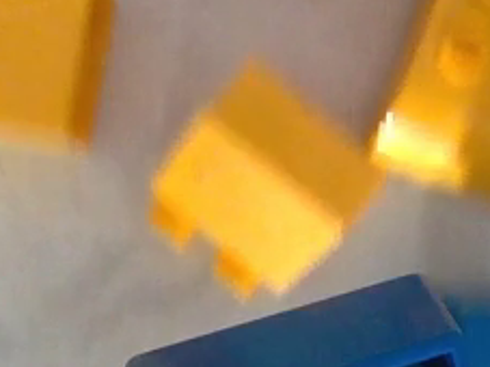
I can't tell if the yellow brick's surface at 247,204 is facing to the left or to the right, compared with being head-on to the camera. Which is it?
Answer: left
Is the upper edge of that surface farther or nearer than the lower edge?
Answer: nearer
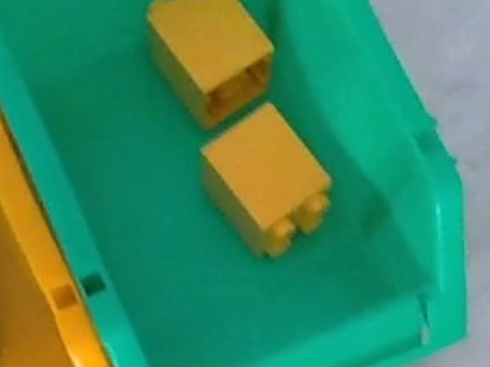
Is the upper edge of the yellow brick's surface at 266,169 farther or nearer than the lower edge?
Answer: farther
